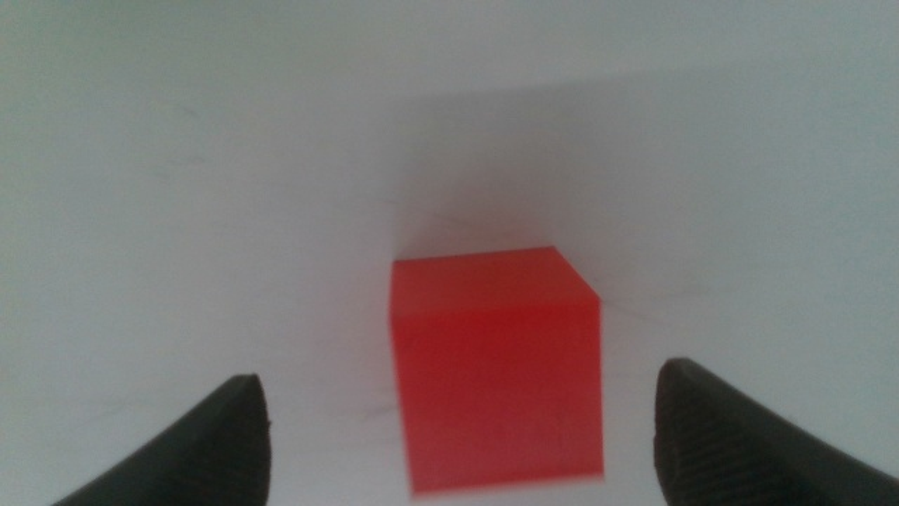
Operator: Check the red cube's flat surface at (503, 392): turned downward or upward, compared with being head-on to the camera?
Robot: Down.
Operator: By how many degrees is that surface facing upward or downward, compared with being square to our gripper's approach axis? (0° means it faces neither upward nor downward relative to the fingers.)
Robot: 6° up.
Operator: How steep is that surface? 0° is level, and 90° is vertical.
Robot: 1°.
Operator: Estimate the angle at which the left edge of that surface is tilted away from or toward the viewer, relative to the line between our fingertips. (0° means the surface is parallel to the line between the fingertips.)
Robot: 6° toward.
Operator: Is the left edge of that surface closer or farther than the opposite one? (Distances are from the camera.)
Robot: Closer.
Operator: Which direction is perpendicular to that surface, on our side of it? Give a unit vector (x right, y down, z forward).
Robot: [0.11, 0.24, -0.96]
